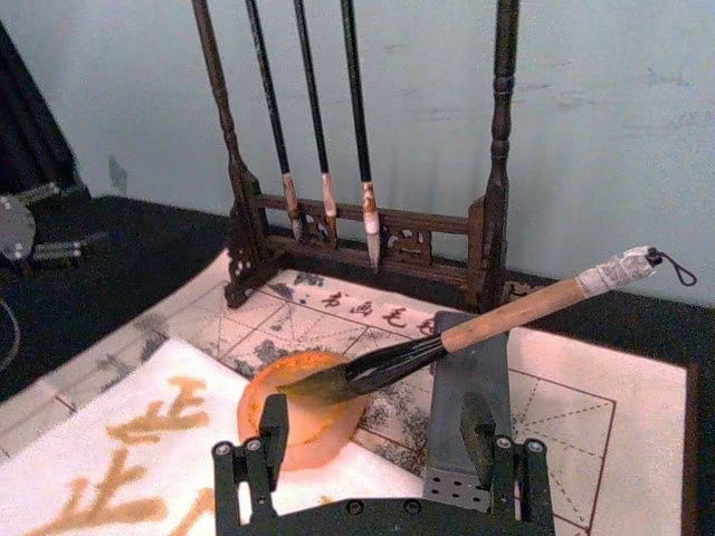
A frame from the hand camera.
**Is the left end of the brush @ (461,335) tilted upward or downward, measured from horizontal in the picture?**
Downward.

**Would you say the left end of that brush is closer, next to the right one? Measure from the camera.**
No.

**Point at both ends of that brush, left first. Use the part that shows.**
(283,407) and (665,253)

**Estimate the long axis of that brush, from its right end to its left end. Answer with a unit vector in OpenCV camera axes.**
[-0.76, 0.43, 0.48]

